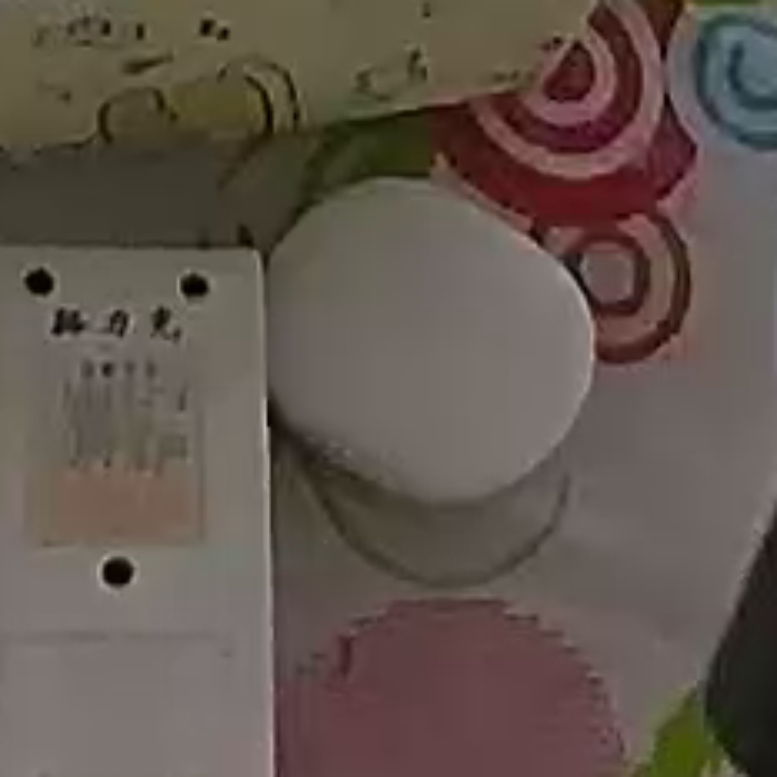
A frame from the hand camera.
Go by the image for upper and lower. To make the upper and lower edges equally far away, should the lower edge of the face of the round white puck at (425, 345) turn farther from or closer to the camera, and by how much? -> turn it farther from the camera by 14°
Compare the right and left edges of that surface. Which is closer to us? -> the left edge
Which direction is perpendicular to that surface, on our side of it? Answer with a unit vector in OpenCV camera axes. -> [0.25, -0.21, -0.95]
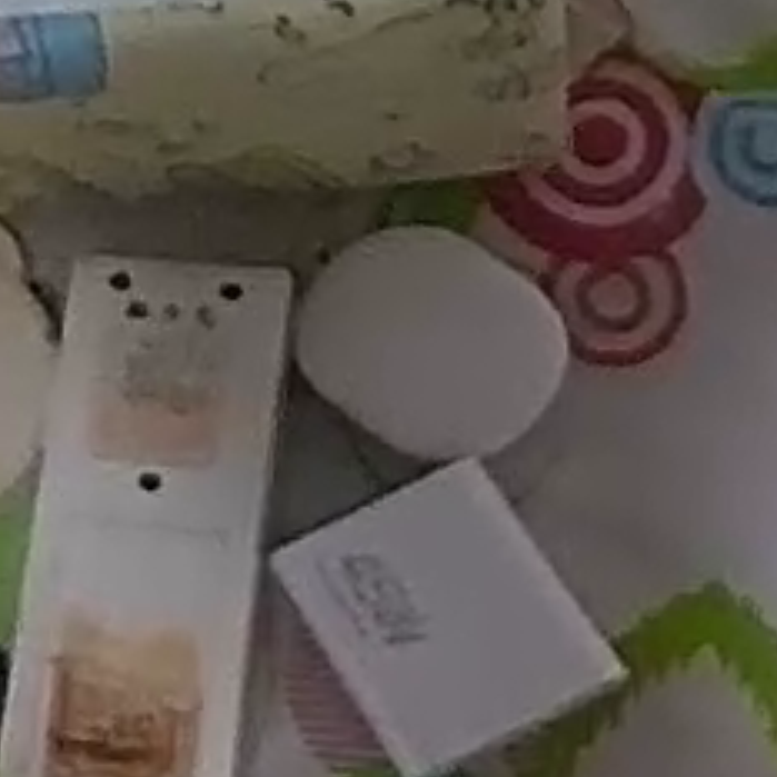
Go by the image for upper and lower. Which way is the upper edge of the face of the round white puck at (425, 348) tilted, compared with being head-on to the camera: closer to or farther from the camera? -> farther from the camera
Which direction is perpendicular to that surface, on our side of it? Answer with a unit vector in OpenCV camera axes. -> [-0.07, -0.19, -0.98]
